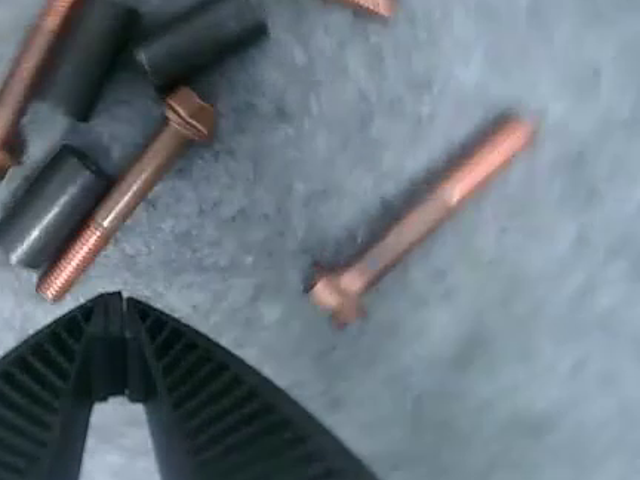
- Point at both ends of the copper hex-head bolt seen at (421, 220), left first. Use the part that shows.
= (323, 310) and (529, 121)
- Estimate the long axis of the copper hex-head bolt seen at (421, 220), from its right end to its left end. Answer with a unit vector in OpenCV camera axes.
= x=-0.72, y=0.69, z=-0.07
